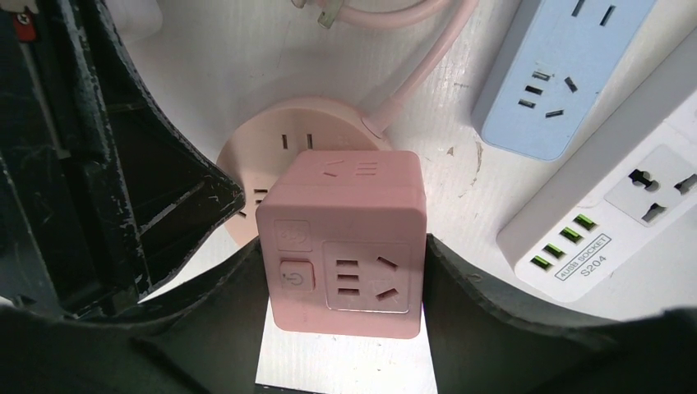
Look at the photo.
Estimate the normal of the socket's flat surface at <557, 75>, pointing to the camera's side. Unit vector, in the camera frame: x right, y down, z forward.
(-0.08, 0.44, -0.89)
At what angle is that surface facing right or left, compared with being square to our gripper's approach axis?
5° left
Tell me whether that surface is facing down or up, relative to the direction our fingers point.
up
